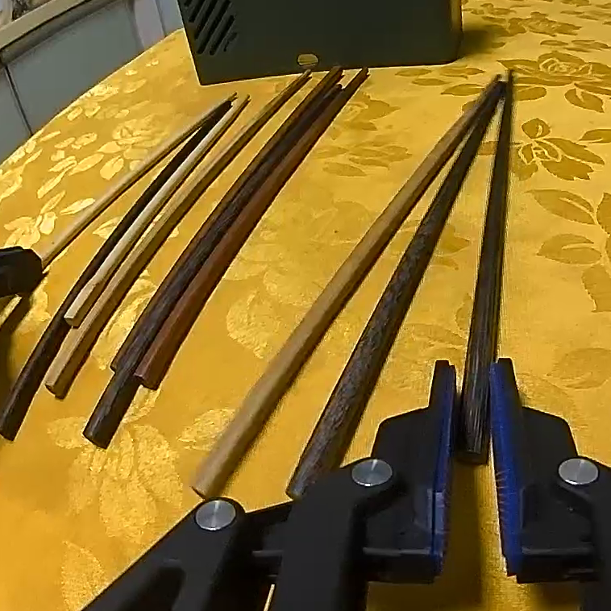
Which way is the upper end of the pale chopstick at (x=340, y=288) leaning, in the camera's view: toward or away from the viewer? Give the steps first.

Ends: upper (x=494, y=88); lower (x=200, y=495)
Axis, lower to upper (right, down, forward): (0.53, -0.70, 0.48)
Result: Away from the viewer.

